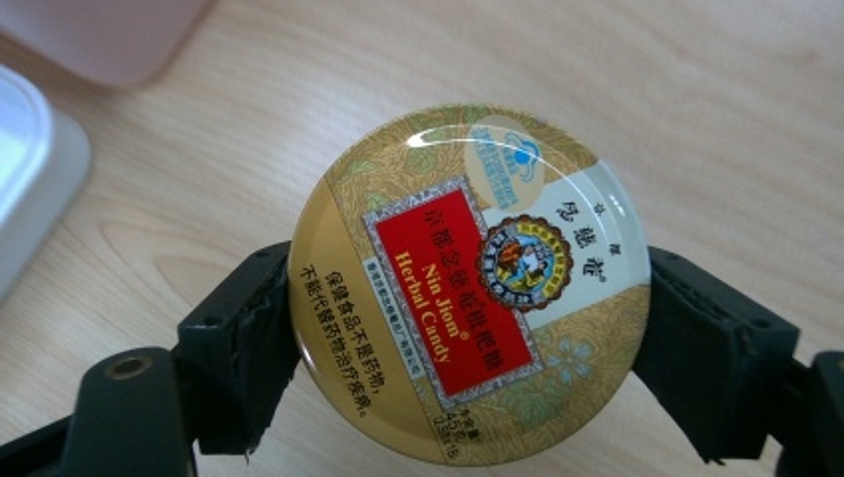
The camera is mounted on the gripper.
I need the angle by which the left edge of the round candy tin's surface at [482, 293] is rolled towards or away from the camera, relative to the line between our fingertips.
Away from the camera by 1 degree
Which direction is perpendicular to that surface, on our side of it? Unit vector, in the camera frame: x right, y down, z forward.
x=-0.02, y=0.03, z=-1.00
